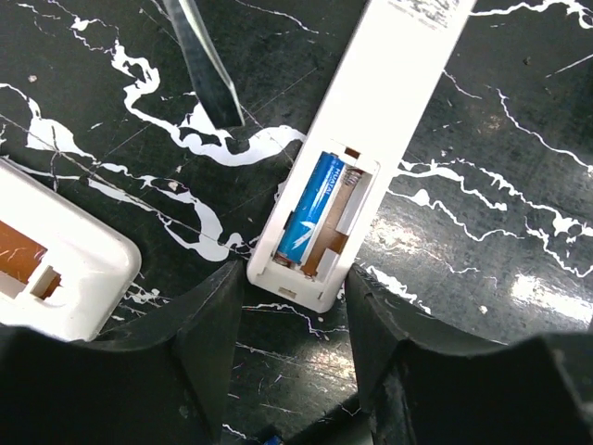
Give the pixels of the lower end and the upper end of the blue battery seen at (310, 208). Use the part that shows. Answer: (286, 260) and (335, 155)
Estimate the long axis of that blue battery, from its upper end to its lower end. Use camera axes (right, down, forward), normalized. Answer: x=-0.41, y=0.89, z=0.17
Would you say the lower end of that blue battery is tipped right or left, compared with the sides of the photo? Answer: Left.
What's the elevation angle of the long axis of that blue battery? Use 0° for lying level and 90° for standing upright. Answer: 9°.
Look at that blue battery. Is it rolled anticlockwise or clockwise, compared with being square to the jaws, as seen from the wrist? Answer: Clockwise.
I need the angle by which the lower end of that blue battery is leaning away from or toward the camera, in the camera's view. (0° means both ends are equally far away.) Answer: 7° away.
